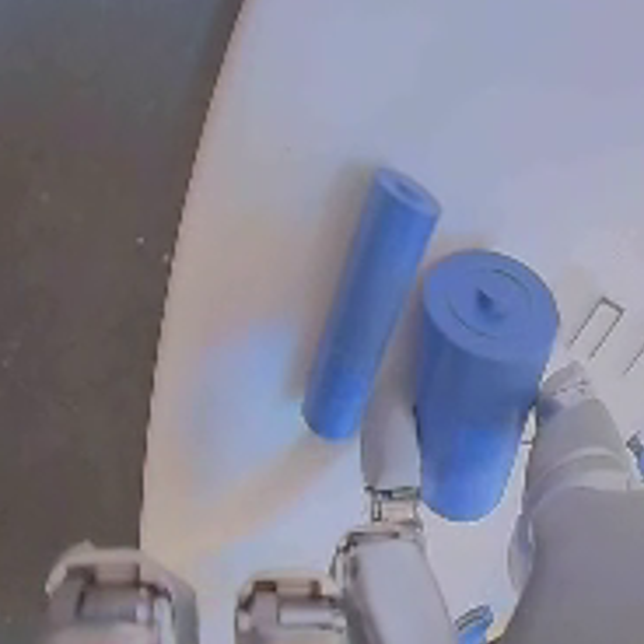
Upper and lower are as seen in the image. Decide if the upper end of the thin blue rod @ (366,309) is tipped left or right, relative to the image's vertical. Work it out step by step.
Ends: upper (413,182); lower (324,437)
Result: right
